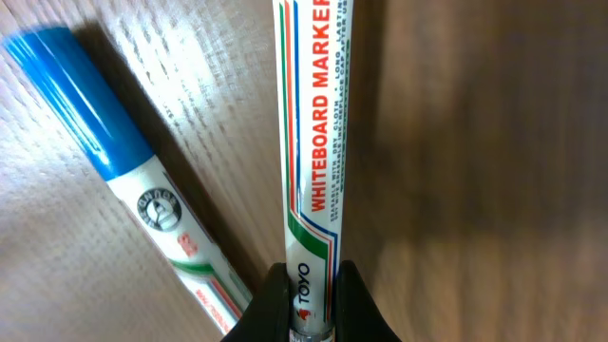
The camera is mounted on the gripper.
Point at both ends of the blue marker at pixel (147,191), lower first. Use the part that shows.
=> (240,320) and (32,29)
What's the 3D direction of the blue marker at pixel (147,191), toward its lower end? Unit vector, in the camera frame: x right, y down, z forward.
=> [0.41, 0.84, 0.35]
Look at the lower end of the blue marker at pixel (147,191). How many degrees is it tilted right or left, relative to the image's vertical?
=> Right by 36 degrees
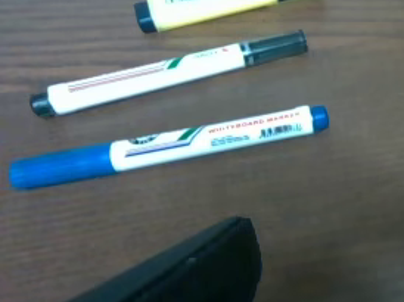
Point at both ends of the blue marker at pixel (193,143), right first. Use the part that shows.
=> (328,117) and (10,178)
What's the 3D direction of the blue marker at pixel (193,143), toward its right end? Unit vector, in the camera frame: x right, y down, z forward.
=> [0.96, -0.18, -0.19]
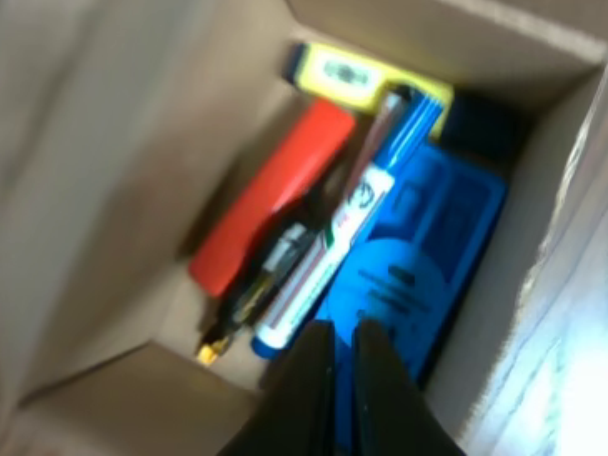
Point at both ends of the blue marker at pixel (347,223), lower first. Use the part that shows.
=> (258,354) and (433,97)
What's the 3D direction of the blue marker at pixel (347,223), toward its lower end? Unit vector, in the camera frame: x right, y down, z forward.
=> [-0.56, 0.82, 0.14]
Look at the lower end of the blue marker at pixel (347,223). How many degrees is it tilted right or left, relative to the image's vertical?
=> Left by 34 degrees
